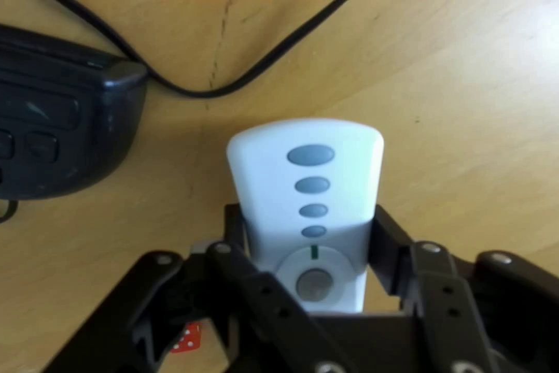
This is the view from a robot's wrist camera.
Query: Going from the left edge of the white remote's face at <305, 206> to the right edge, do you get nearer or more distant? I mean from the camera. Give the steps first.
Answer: Normal (right, down, forward): [0.09, 0.24, -0.97]
Result: more distant
